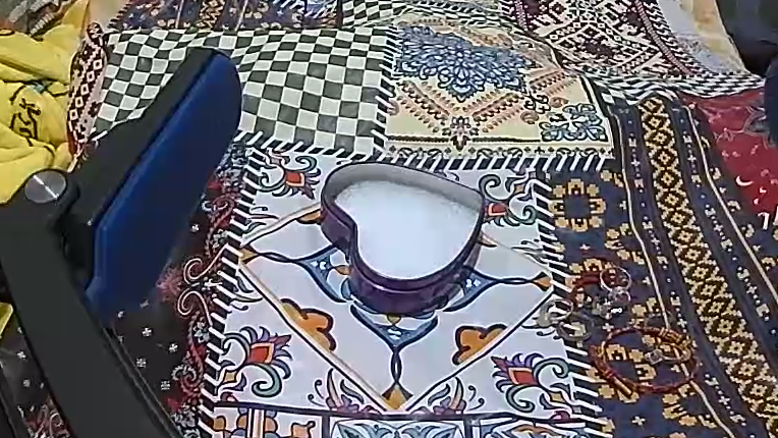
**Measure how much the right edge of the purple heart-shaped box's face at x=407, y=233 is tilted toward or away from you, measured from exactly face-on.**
away from me by 7 degrees

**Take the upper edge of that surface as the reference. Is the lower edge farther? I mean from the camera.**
no

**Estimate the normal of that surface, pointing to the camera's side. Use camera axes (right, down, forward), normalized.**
(0.08, -0.67, -0.74)

